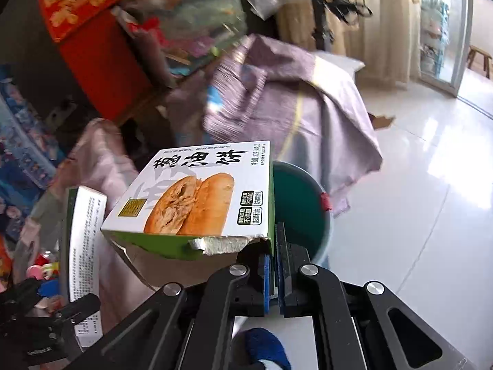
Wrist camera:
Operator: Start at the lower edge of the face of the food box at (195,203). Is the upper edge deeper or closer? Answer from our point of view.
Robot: Deeper
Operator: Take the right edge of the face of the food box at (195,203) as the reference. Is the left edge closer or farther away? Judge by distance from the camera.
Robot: Farther away
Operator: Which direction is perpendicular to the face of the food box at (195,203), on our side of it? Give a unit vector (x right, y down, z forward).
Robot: x=-0.13, y=-0.79, z=-0.60
